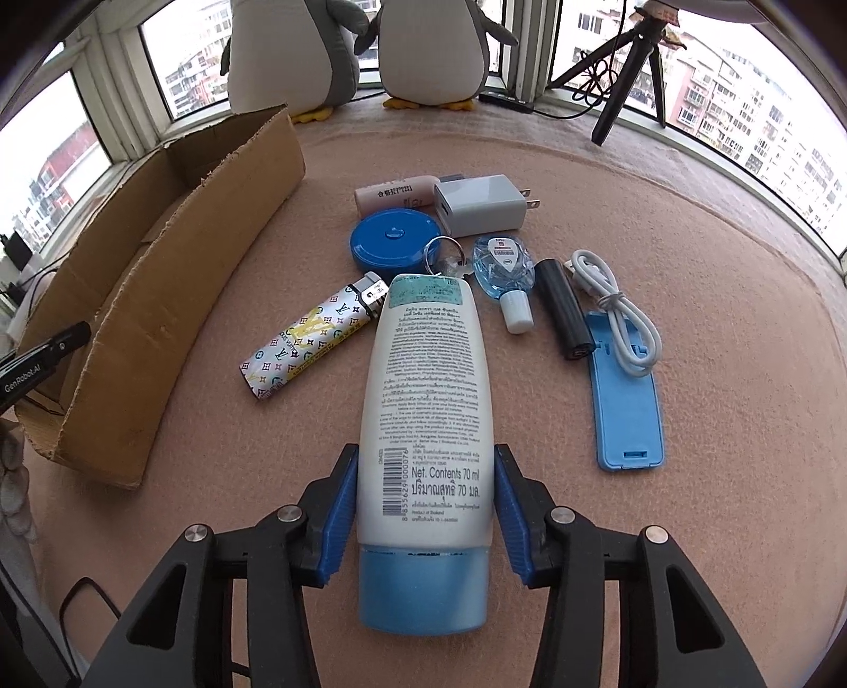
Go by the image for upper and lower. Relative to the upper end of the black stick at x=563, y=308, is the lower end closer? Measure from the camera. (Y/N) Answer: Y
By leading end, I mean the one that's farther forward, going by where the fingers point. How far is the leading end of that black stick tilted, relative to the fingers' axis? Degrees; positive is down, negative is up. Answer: -49
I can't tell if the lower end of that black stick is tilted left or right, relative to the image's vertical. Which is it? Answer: Right
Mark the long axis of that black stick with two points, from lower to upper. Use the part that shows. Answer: x=580, y=357 and x=543, y=259
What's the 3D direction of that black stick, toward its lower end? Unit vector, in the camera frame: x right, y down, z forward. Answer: x=0.10, y=0.86, z=-0.49
